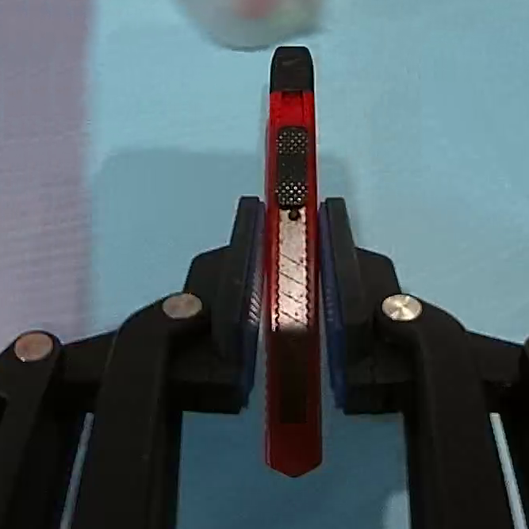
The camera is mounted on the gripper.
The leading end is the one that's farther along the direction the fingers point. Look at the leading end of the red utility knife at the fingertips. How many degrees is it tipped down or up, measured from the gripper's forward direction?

36° up

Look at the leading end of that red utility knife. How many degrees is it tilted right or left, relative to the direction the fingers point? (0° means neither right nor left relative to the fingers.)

1° left

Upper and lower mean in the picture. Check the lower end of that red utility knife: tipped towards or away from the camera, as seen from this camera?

towards the camera

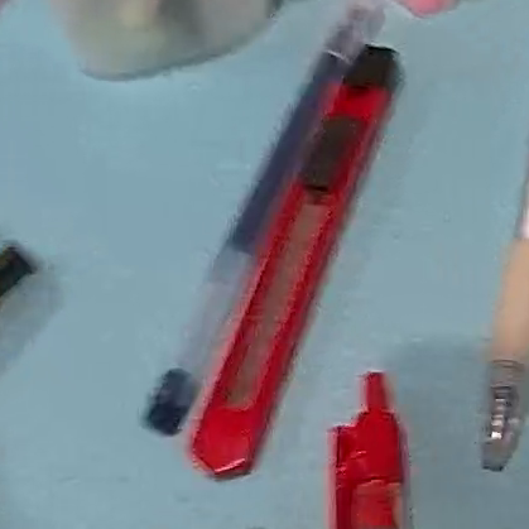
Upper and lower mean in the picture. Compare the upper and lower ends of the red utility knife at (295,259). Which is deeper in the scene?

the upper end

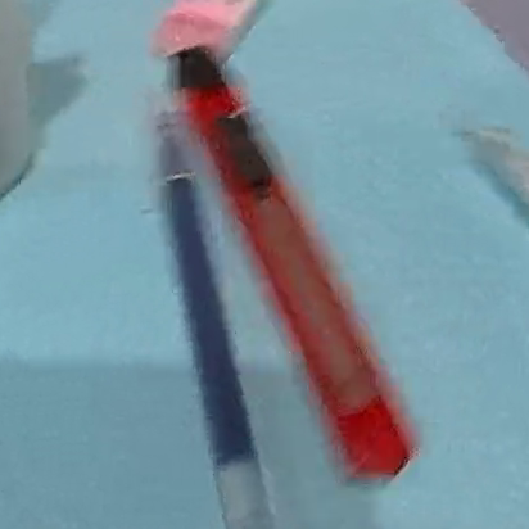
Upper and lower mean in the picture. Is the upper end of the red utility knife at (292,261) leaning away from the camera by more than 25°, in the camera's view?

yes

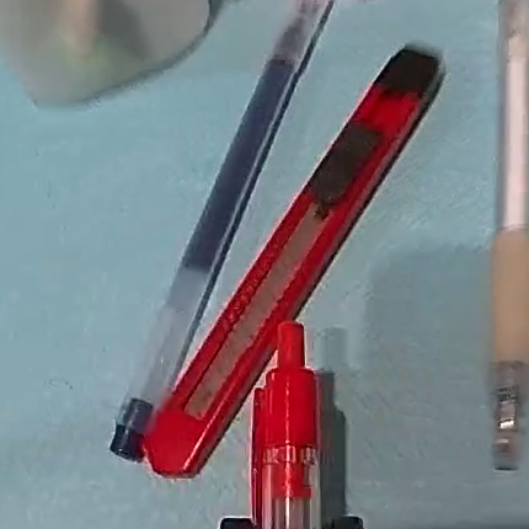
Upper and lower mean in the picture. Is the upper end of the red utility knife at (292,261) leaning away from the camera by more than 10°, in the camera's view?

yes

